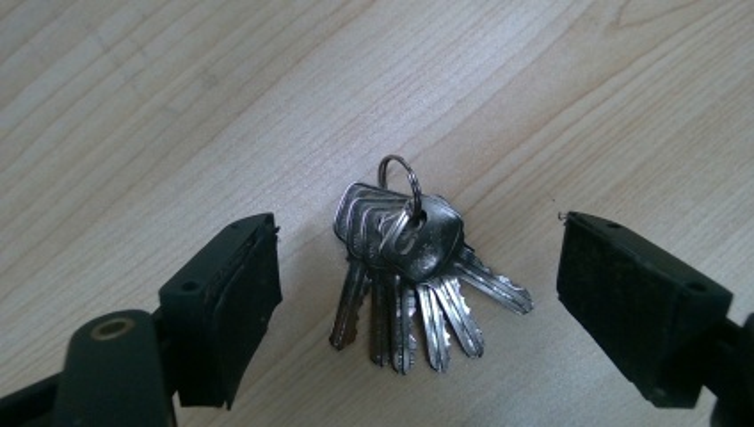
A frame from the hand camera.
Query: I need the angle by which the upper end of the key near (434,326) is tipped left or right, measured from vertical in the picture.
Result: 12 deg left.
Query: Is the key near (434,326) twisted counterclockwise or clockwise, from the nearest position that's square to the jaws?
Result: Counterclockwise.
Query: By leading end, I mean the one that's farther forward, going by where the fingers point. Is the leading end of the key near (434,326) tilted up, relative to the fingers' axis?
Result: Yes.
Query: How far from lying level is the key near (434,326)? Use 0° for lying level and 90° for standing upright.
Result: 2 deg.
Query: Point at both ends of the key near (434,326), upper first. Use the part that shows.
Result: (425,283) and (443,371)
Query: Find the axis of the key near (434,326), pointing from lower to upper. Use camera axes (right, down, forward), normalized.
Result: x=-0.21, y=-0.98, z=0.03
